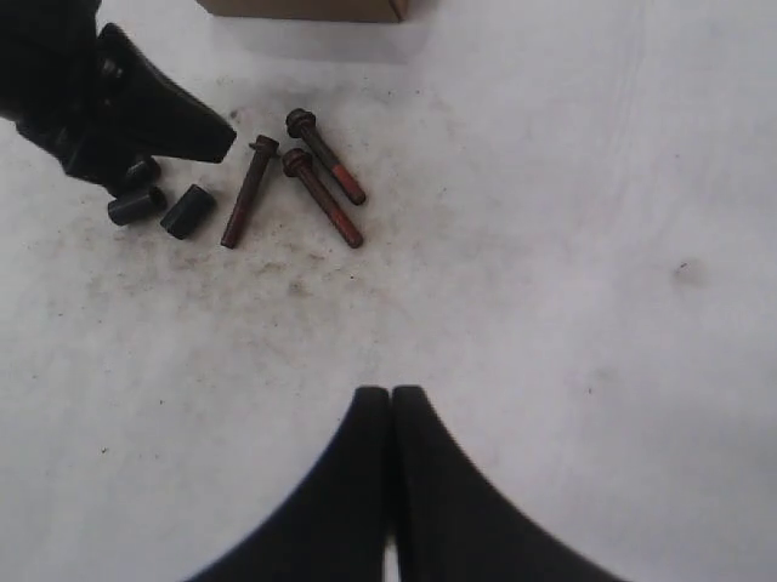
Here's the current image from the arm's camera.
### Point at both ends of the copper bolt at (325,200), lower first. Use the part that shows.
(361,246) and (288,152)

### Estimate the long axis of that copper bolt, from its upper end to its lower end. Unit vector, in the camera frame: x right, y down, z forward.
x=0.59, y=0.77, z=-0.25

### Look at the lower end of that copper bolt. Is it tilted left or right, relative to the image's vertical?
right

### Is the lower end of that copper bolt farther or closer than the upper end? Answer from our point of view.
closer

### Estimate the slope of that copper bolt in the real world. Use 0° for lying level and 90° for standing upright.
6 degrees

